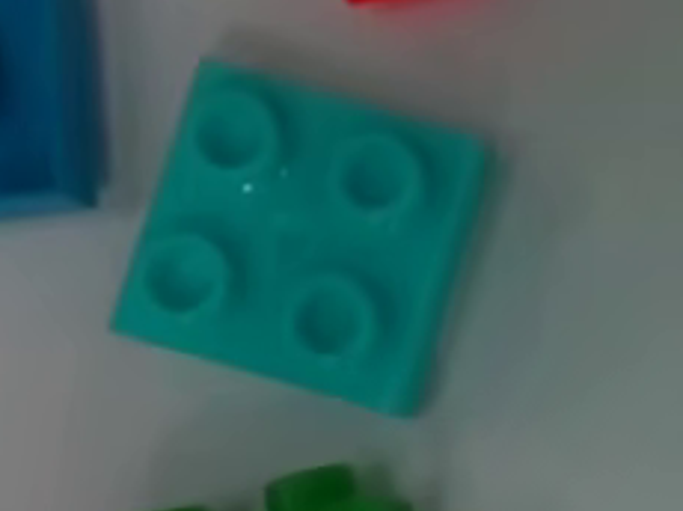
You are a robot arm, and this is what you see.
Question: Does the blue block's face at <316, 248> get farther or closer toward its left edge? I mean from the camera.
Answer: farther

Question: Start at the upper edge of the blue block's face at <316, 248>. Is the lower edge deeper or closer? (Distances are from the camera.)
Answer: closer

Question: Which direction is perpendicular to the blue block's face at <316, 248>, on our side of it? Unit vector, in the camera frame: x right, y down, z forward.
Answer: (-0.28, -0.16, -0.95)

